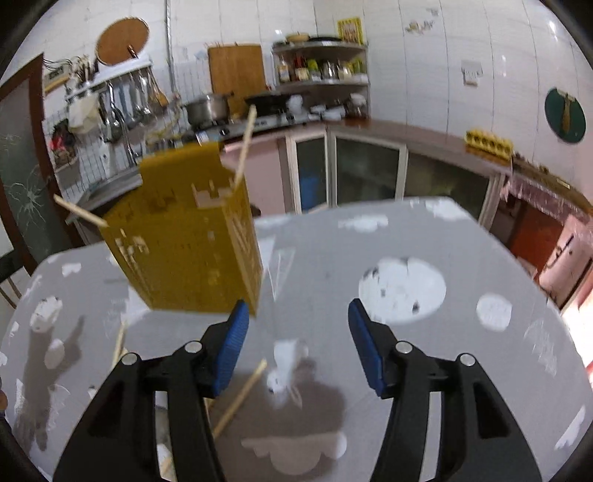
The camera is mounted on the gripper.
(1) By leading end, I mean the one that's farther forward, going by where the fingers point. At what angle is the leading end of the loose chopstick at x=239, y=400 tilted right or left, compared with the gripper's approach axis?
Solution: right by 29 degrees
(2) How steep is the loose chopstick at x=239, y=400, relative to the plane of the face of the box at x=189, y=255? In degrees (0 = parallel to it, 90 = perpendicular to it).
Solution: 63 degrees
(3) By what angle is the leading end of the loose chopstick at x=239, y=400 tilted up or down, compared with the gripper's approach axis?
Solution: up by 24 degrees
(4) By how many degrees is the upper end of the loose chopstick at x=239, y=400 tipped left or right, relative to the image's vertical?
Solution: right by 35 degrees
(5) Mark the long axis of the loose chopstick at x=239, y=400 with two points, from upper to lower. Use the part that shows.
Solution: x=266, y=360 and x=211, y=438
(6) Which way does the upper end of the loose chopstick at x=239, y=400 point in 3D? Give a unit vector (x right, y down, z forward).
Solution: [0.45, -0.55, 0.70]
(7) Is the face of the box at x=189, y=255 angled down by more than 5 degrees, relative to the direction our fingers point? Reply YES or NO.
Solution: YES
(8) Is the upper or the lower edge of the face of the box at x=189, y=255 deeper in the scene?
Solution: lower
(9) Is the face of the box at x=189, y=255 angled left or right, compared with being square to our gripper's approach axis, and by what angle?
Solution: 0 degrees
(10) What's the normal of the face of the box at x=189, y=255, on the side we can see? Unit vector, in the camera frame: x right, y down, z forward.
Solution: [0.00, 0.59, -0.80]
